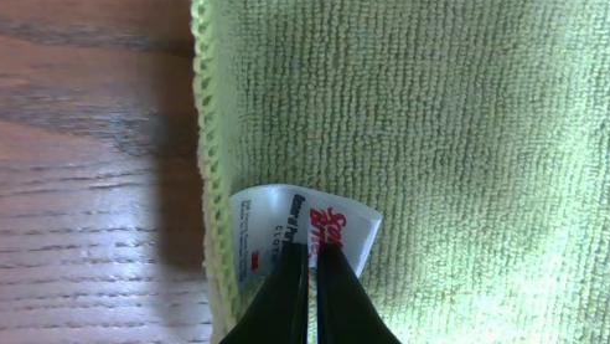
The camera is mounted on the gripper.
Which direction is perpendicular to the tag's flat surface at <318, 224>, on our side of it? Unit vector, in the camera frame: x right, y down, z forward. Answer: x=0.03, y=0.31, z=-0.95
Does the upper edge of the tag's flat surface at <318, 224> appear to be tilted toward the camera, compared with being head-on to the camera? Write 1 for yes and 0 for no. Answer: 1
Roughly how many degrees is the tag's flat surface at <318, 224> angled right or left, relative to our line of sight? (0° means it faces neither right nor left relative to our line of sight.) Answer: Right by 4 deg
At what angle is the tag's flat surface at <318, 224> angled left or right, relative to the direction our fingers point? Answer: Right by 3 deg
